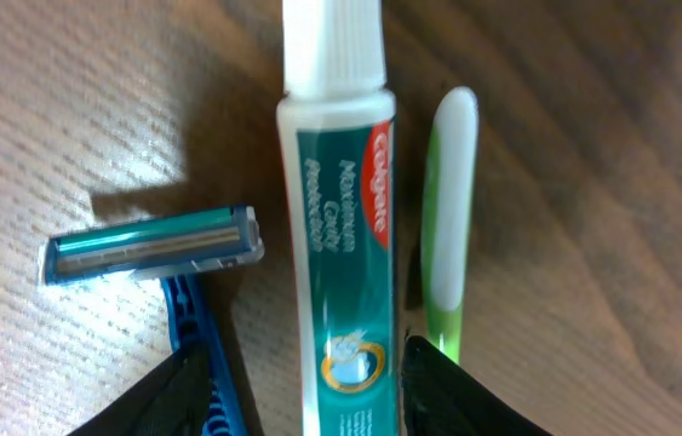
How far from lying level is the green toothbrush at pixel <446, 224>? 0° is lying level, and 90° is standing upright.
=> 2 degrees
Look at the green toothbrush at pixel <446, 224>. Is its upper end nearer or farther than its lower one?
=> Nearer
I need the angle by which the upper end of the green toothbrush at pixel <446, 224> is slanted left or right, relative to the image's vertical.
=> 3 degrees right
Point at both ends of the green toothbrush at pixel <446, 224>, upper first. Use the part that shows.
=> <453, 87> and <439, 359>
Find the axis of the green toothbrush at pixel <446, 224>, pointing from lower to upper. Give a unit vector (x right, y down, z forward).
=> (-0.04, -0.94, -0.33)
